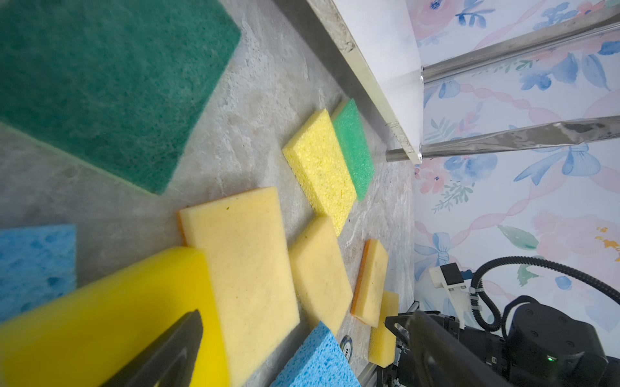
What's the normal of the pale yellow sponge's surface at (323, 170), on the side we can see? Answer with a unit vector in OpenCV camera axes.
[0.81, -0.01, -0.59]

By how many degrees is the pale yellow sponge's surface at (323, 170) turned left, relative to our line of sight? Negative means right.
-58

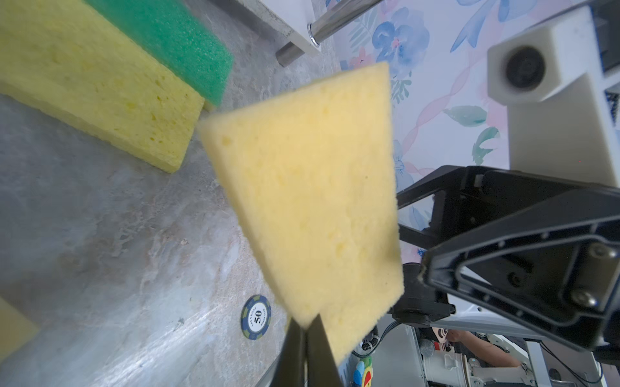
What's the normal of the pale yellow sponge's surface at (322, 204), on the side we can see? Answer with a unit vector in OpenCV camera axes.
[0.57, 0.21, -0.80]

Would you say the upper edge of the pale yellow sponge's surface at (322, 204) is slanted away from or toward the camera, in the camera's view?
Toward the camera.

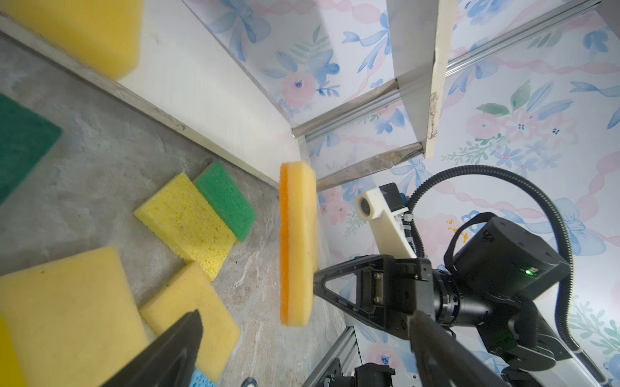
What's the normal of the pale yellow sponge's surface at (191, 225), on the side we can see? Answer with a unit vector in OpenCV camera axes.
[0.89, -0.29, -0.34]

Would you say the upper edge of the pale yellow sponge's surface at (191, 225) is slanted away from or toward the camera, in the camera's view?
Away from the camera.

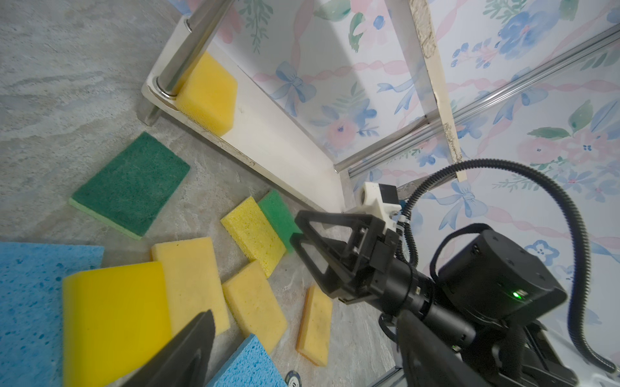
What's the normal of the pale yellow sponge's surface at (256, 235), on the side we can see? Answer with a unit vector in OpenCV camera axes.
[0.79, -0.37, -0.49]

